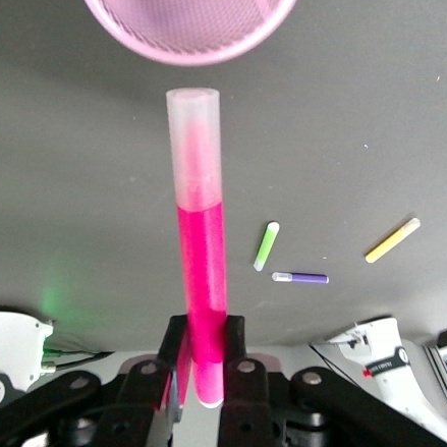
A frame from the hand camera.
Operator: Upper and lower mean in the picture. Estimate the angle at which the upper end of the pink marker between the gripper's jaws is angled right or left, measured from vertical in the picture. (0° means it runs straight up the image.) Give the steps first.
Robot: Ends: upper (193, 88); lower (211, 407)
Result: 3 degrees left
